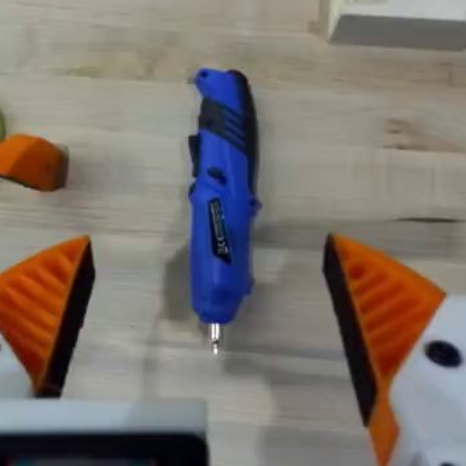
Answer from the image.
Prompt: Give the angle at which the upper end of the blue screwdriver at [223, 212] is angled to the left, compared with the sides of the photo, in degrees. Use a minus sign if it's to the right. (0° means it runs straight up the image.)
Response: -3

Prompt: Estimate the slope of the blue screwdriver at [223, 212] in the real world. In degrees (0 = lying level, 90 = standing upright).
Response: 3 degrees

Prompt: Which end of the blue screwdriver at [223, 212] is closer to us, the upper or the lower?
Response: The lower end

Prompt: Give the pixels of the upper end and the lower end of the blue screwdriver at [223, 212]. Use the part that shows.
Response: [230, 69] and [216, 353]

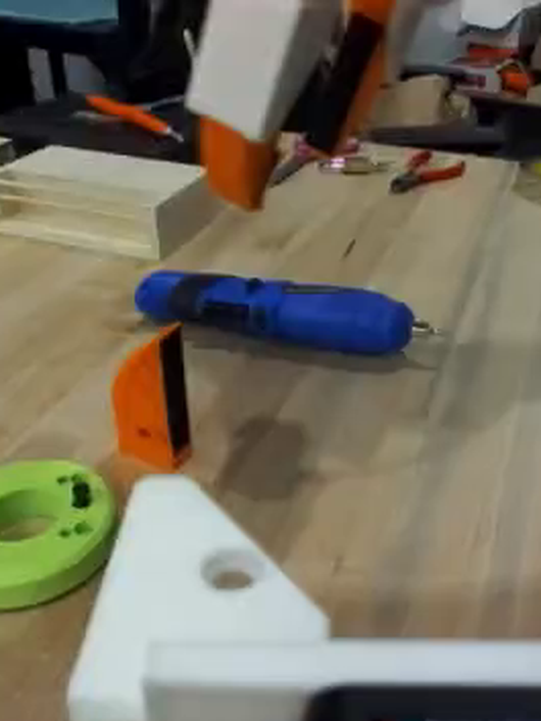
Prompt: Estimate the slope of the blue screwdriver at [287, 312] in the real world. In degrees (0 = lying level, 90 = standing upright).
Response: 2 degrees

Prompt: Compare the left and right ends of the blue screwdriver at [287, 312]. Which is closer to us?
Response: The right end

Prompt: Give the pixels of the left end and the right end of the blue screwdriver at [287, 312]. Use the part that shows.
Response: [136, 290] and [435, 333]

